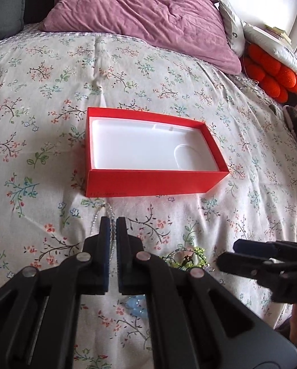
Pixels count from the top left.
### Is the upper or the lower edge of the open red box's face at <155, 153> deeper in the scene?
The upper edge

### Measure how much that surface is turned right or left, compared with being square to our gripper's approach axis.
Right by 13 degrees

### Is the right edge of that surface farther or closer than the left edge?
Farther

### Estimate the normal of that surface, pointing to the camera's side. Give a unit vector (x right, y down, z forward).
(0.38, -0.34, -0.86)

